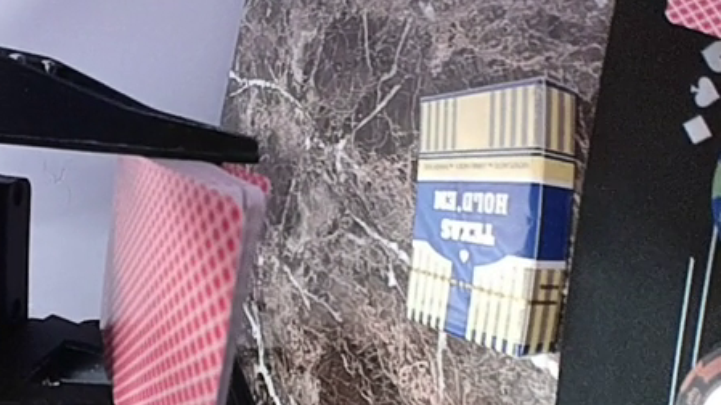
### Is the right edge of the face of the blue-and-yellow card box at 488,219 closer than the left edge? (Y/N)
Y

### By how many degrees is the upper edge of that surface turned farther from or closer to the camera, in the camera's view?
4 degrees farther

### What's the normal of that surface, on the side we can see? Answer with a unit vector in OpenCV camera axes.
x=-0.83, y=-0.07, z=-0.55

